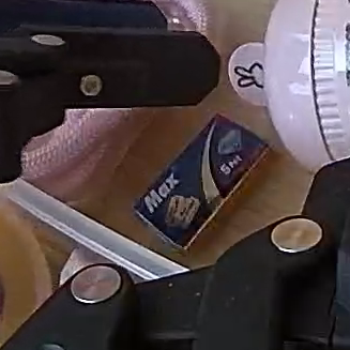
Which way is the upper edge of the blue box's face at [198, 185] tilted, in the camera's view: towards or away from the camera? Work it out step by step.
Normal (right, down, forward): x=-0.36, y=-0.41, z=-0.84
Result: Away from the camera

